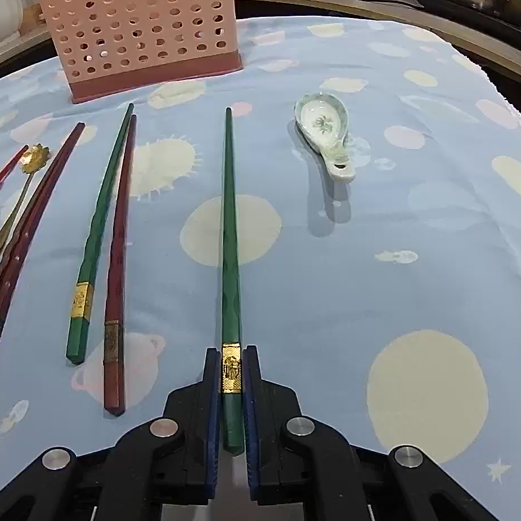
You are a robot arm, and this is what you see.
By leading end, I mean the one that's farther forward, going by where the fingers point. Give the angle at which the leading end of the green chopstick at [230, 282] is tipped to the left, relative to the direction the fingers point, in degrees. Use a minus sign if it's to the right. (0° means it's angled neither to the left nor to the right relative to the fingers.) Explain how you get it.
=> Ends: upper [228, 107]; lower [233, 456]
Axis, lower to upper (right, down, forward): x=-0.07, y=-0.73, z=0.68
Fingers: x=-0.08, y=-0.22, z=0.97
Result: 1
